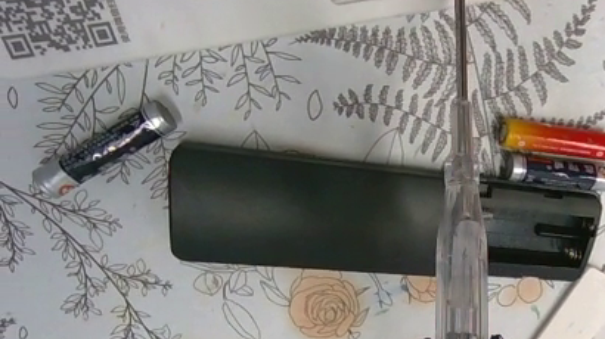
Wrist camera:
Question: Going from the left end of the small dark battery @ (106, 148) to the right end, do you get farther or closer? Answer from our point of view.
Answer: closer

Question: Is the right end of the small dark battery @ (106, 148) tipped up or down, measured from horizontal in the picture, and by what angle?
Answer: up by 30°

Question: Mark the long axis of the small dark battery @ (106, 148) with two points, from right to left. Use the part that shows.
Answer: (170, 111) and (37, 188)

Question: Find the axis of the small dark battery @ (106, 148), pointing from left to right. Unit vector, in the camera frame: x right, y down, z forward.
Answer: [0.85, -0.51, -0.13]

